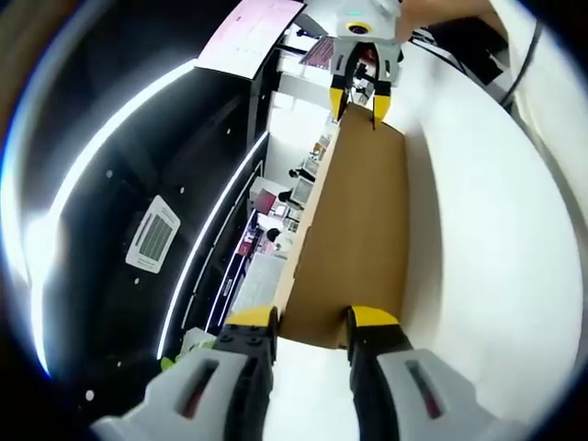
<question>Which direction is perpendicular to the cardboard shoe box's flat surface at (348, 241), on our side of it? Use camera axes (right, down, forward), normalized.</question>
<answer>(0.25, -0.39, -0.89)</answer>
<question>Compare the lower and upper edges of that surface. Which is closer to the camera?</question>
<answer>lower</answer>
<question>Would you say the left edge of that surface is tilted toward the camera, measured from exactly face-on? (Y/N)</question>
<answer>Y</answer>
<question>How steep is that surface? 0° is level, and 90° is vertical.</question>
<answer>88°</answer>
